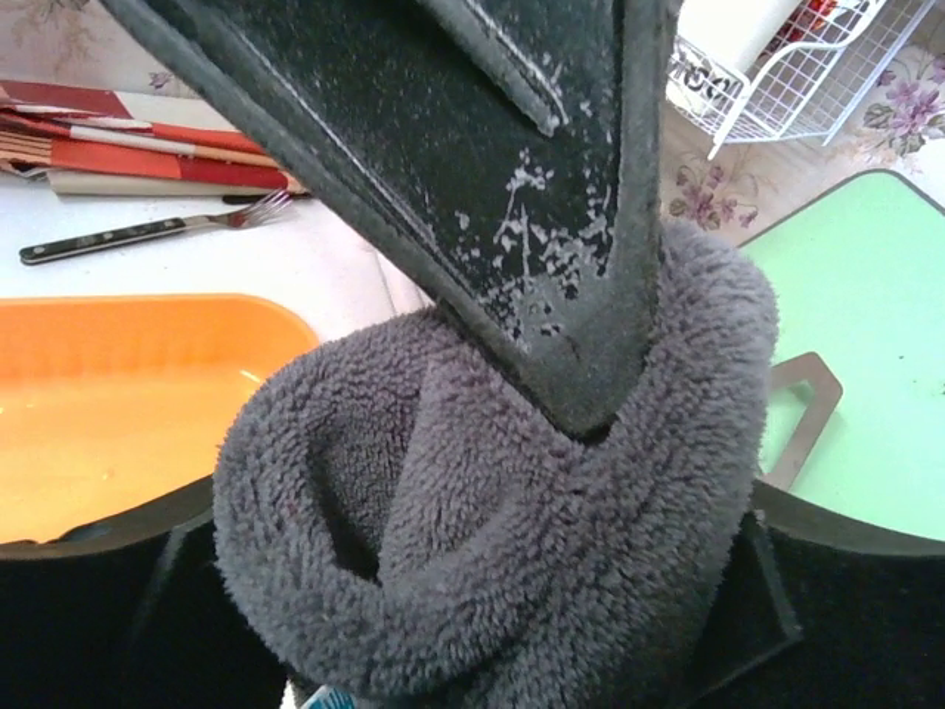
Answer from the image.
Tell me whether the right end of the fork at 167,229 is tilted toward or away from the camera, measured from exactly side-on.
away

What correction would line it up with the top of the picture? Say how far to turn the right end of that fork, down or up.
turn it 10 deg down

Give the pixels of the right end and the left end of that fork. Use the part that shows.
293,208 and 18,254

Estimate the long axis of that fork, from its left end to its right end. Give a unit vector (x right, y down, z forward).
(0.60, -0.32, 0.73)

